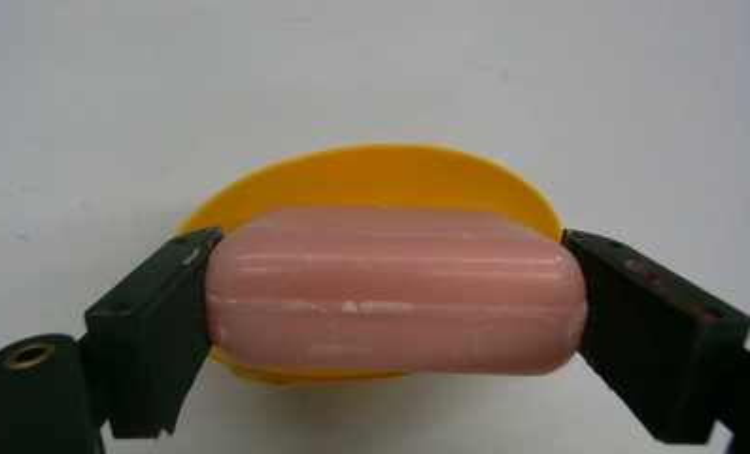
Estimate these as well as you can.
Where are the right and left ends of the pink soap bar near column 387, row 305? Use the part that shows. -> column 585, row 305 and column 204, row 305
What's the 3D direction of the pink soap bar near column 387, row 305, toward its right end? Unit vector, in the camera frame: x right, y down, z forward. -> [1.00, 0.00, 0.05]
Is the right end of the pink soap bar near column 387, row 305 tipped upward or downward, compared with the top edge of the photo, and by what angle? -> 0°
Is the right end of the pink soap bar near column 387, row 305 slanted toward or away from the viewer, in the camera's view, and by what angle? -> Away from the viewer by 6°
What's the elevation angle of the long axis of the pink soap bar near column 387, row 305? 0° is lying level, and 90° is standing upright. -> 5°
